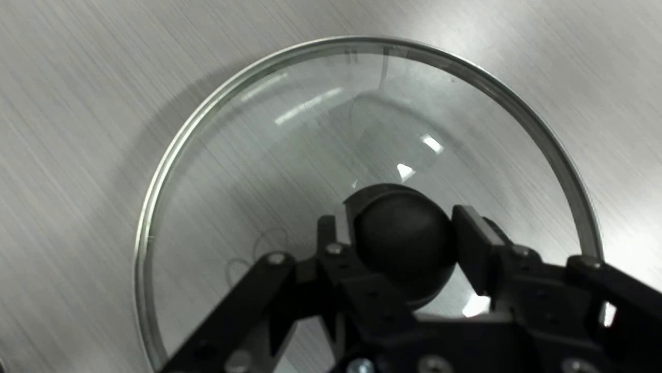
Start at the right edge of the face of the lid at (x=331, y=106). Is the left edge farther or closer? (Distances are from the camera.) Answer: Closer
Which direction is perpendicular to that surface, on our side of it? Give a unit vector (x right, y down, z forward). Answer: x=0.14, y=-0.04, z=-0.99
